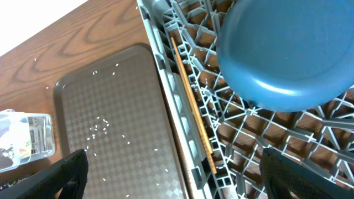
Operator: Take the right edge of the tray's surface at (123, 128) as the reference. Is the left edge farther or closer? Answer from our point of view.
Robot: Farther
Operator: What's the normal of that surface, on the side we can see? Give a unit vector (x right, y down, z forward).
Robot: x=-0.30, y=-0.07, z=-0.95
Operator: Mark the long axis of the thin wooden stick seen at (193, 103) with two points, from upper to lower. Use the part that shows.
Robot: (171, 37) and (216, 173)
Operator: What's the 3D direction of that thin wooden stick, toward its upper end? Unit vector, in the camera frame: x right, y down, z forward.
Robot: x=-0.30, y=-0.94, z=0.18
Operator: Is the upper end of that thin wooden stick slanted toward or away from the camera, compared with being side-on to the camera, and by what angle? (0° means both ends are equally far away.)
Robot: Away from the camera by 9 degrees
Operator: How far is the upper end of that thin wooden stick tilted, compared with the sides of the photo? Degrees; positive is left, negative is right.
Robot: 18
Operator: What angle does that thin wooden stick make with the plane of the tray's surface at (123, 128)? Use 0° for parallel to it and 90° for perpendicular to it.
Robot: 1 degree
